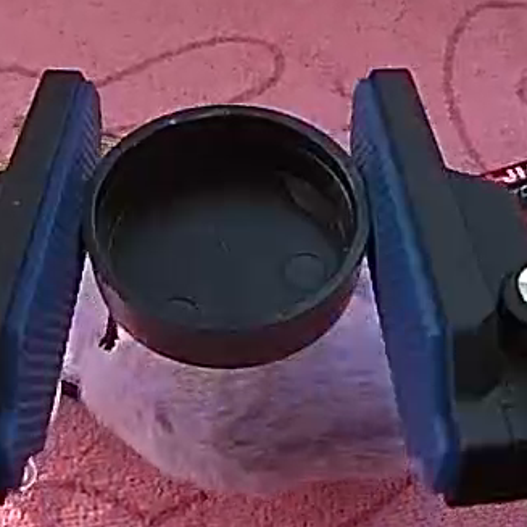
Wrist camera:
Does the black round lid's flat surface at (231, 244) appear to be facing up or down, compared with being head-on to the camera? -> Up
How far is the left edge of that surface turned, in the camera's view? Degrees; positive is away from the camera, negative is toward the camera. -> 0
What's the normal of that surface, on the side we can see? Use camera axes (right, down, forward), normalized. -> (0.03, -0.51, -0.86)
